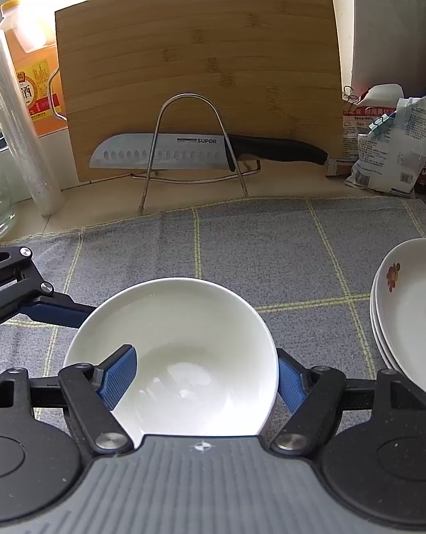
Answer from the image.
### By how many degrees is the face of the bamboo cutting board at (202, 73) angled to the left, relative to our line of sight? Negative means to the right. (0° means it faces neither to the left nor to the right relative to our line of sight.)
-1

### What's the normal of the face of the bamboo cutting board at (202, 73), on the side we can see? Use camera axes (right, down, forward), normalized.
x=0.04, y=0.49, z=-0.87

